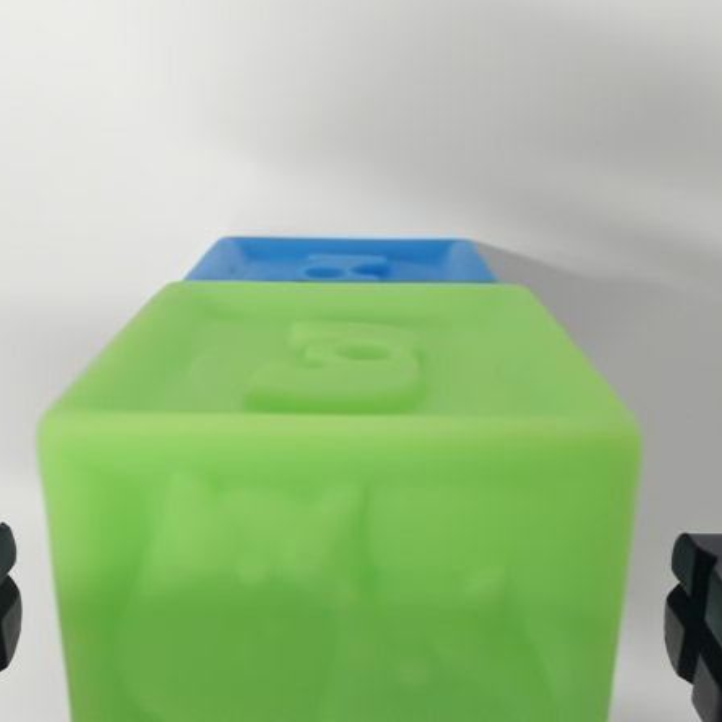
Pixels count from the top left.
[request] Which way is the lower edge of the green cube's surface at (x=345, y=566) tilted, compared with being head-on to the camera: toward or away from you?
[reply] Away.
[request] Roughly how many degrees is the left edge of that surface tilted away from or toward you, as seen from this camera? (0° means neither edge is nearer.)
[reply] Toward by 1°.
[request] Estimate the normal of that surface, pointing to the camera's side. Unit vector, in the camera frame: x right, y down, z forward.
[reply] [0.03, 0.31, -0.95]
